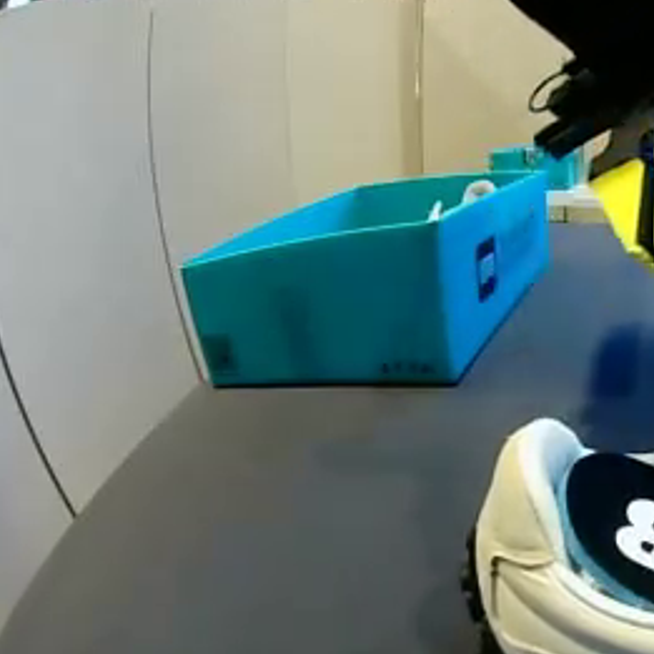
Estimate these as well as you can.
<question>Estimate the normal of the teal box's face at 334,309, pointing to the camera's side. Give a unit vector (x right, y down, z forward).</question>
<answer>x=-0.51, y=0.42, z=-0.75</answer>
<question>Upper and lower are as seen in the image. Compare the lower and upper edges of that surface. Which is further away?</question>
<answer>The lower edge</answer>
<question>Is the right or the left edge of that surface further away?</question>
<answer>The left edge</answer>
